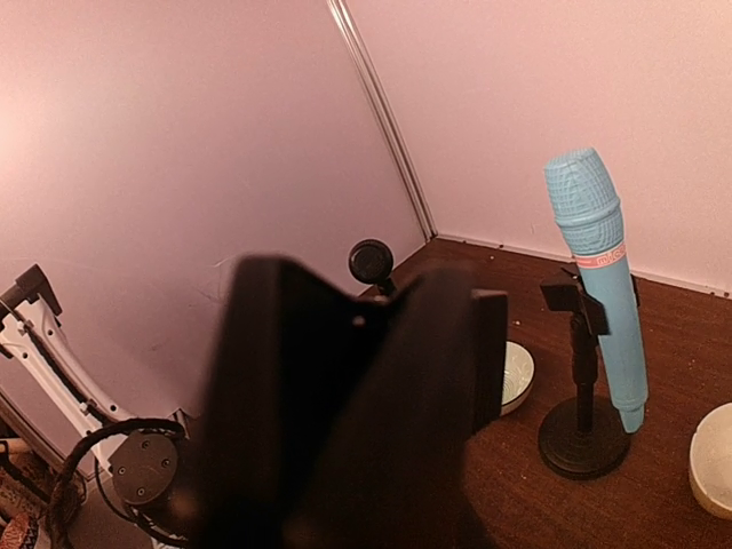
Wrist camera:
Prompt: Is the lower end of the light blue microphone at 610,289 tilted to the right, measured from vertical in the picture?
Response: Yes

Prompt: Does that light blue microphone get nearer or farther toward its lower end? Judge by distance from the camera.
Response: Farther

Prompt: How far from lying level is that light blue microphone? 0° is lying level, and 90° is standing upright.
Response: 77°

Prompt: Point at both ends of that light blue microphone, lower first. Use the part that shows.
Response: 635,431 and 567,153

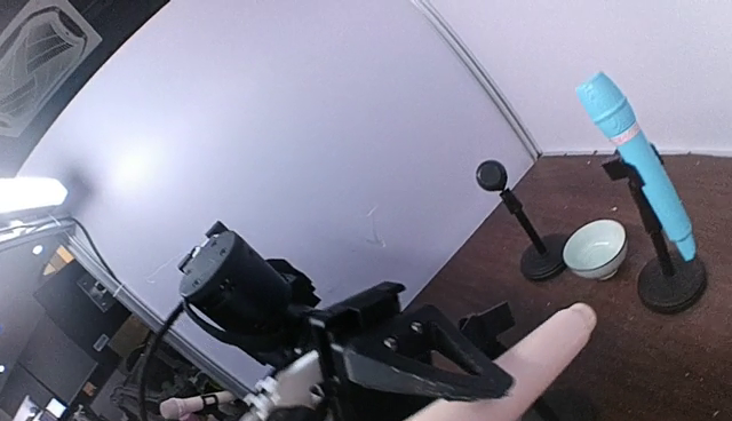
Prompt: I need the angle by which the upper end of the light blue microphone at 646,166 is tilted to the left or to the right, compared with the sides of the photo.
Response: Left by 31°

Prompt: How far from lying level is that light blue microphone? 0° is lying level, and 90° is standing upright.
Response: 77°

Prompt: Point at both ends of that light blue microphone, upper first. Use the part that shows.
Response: 588,80 and 693,258

